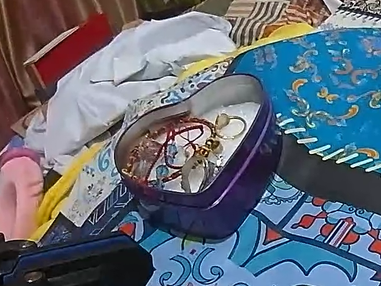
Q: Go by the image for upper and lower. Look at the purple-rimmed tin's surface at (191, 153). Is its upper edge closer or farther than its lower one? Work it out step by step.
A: Normal (right, down, forward): [-0.37, -0.73, -0.57]
Result: farther
